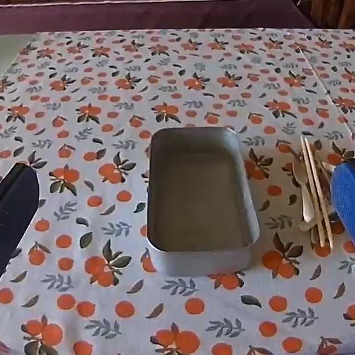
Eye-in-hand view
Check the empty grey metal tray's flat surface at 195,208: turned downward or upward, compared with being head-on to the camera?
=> upward
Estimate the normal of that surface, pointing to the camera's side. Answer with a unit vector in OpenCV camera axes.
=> x=-0.02, y=-0.68, z=-0.73
